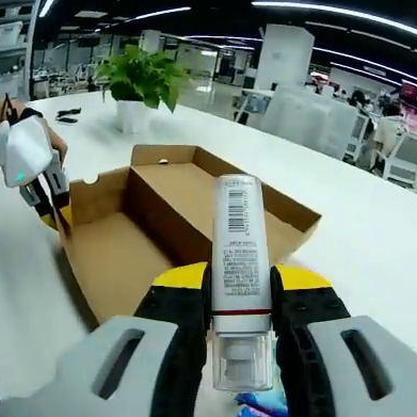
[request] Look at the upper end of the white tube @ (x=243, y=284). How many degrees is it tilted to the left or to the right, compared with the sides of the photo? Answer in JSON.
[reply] {"direction": "left", "degrees": 3}
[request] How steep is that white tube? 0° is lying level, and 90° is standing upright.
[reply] 25 deg
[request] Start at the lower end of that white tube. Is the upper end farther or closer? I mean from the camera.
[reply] farther
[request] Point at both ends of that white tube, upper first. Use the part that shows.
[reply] (x=237, y=174) and (x=248, y=391)
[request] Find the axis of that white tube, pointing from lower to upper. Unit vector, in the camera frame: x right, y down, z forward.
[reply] x=0.02, y=-0.88, z=0.48
